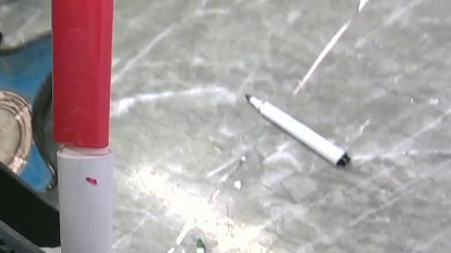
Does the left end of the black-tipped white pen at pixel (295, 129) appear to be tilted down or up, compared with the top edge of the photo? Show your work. Ends: left (245, 96); right (348, 163)
Result: up
